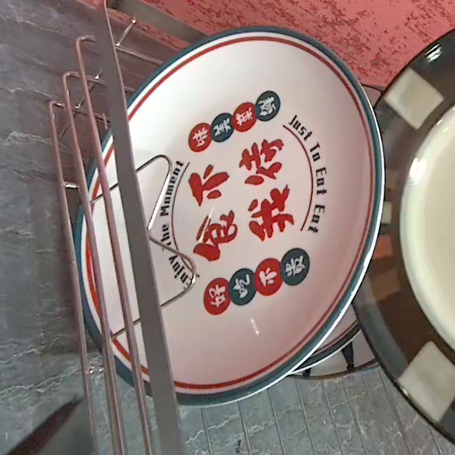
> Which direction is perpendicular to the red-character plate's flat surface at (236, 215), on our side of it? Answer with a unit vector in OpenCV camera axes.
(-0.56, -0.22, -0.80)
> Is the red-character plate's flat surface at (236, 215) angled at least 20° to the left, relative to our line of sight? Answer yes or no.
yes
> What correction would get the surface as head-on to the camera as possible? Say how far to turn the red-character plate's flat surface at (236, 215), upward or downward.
turn it 16° downward
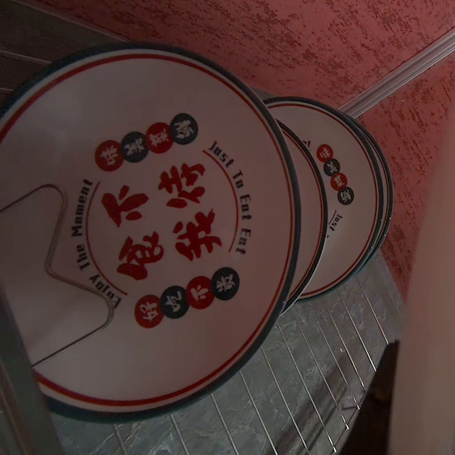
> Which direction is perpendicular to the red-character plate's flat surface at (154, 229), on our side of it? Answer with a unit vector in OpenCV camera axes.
(-0.54, 0.04, -0.84)
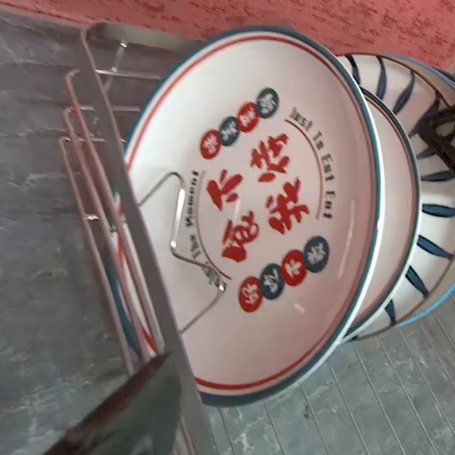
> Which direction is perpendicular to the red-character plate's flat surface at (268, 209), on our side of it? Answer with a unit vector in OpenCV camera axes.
(-0.69, -0.03, -0.72)
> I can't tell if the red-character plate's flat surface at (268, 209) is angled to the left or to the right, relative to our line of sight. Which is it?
to the left
